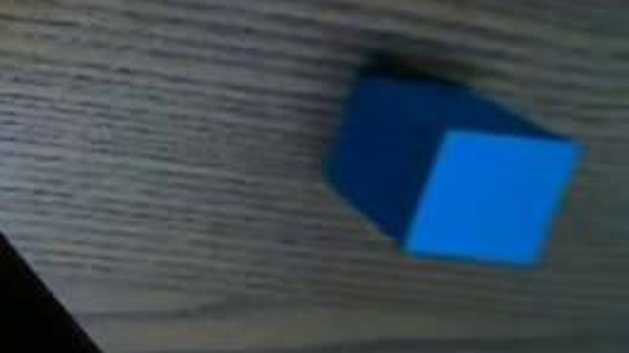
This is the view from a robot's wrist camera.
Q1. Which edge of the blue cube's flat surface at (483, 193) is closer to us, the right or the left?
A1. Left.

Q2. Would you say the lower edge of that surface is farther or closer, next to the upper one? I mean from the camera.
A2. Farther.

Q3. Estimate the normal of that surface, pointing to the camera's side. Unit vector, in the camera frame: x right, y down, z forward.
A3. (0.47, 0.44, -0.76)

